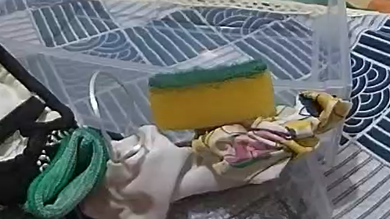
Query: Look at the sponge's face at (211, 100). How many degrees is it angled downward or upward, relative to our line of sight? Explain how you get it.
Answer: Normal (right, down, forward): x=-0.19, y=0.25, z=-0.95
Result: down by 14 deg
